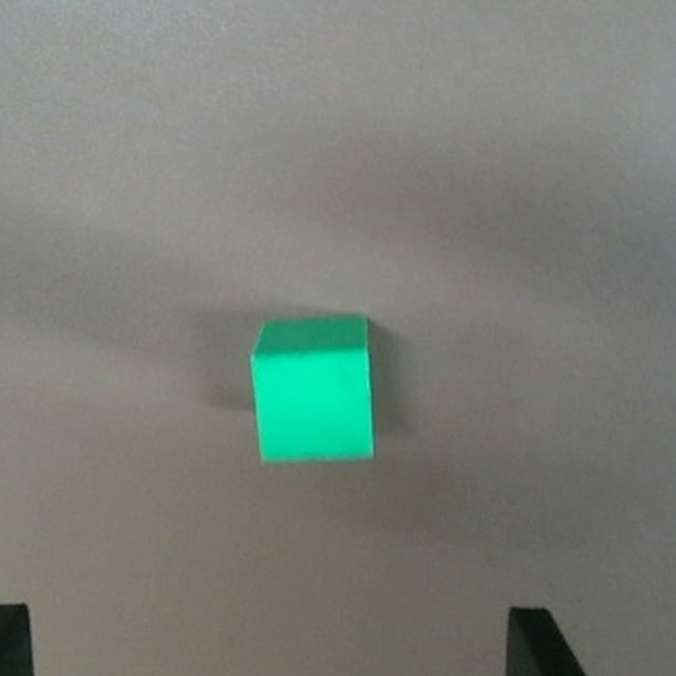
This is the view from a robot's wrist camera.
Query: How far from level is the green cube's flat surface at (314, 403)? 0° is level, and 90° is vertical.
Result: 1 degree
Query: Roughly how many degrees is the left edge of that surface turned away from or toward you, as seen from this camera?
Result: Away from me by 5 degrees
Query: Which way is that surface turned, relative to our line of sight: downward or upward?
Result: Downward
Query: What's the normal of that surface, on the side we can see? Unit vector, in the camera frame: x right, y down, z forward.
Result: x=-0.06, y=0.33, z=-0.94
